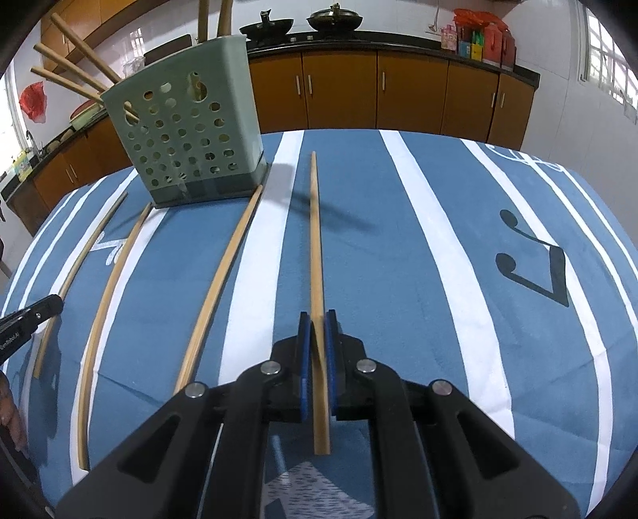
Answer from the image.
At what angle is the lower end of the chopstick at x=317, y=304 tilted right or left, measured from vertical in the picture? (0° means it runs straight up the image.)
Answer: Right by 2 degrees.
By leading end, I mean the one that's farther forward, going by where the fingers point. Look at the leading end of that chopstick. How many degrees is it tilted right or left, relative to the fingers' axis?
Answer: Left by 2 degrees.
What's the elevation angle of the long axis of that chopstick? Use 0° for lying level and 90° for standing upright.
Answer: 1 degree.
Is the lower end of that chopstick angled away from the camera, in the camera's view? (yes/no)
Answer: No.
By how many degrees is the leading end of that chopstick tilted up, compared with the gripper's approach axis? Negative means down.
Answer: 35
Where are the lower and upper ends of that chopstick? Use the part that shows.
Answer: x=322, y=454 and x=313, y=151
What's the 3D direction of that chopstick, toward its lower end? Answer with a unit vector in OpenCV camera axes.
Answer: [0.03, 0.76, -0.65]
